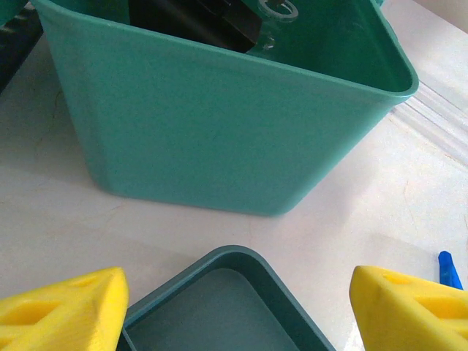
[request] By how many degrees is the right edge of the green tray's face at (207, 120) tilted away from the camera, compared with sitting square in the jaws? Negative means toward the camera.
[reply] -1
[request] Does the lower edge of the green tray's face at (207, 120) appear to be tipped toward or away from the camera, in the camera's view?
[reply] away from the camera
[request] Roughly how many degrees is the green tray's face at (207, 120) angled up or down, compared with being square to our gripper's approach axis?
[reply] down by 32°
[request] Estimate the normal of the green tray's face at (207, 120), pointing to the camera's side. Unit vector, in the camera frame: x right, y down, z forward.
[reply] [-0.02, 0.84, -0.54]
